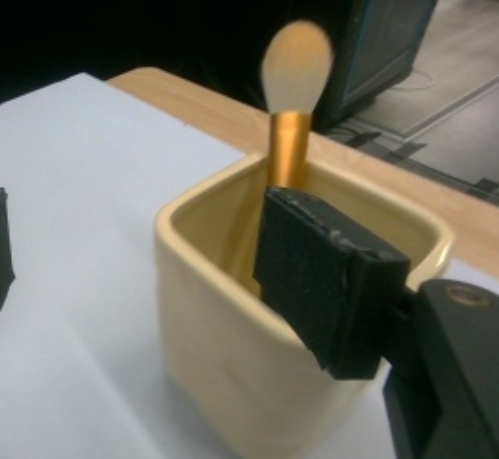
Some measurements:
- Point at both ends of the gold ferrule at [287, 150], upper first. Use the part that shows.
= [291, 111] and [283, 187]
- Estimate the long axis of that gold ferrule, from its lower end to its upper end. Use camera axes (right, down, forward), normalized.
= x=0.08, y=-0.99, z=-0.15
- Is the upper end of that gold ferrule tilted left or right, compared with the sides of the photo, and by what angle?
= right by 6 degrees
